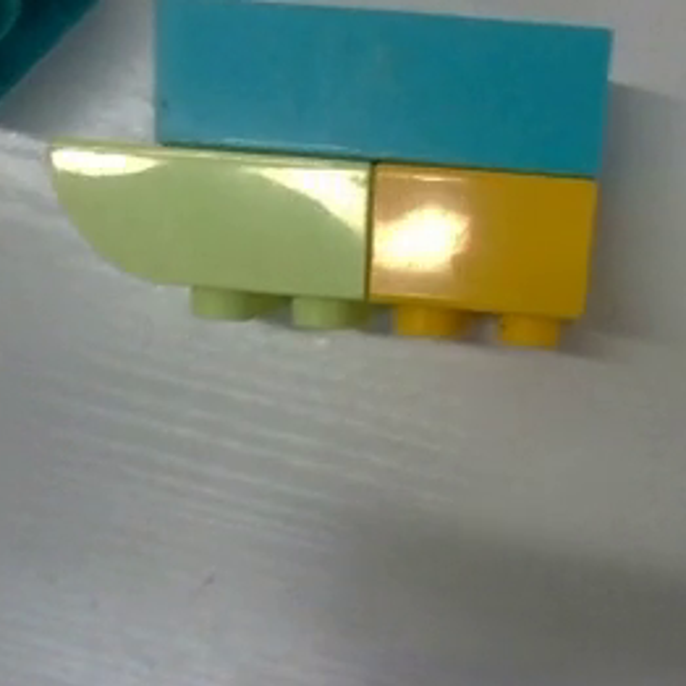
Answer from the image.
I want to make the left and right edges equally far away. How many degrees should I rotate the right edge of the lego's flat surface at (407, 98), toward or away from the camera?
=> turn it 7° away from the camera
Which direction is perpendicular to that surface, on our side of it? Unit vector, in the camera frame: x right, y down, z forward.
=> [-0.19, 0.00, -0.98]
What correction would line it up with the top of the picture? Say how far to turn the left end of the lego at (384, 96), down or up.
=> turn it 3° down
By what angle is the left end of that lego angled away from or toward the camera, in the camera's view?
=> 9° away from the camera
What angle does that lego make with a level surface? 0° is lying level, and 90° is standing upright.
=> 0°
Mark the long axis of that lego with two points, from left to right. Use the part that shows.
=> (153, 86) and (606, 107)
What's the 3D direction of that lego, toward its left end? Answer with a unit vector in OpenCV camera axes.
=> [-0.98, -0.04, 0.19]
